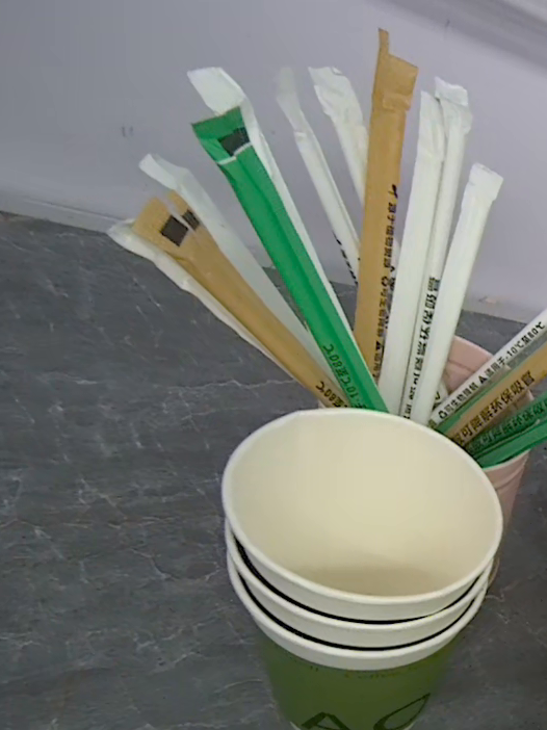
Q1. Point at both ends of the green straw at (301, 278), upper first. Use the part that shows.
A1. (213, 112) and (373, 413)

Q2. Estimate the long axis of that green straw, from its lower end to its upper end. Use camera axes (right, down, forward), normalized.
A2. x=-0.37, y=-0.74, z=-0.56

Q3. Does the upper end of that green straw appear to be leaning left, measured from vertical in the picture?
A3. Yes.

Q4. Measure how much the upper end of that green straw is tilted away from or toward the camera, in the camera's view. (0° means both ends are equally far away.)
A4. 31° toward the camera.

